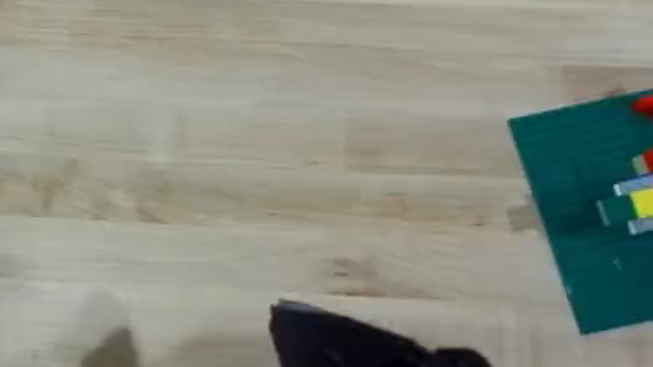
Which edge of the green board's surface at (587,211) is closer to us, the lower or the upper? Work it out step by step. Normal (right, down, forward): (0.22, -0.31, -0.92)
Result: lower
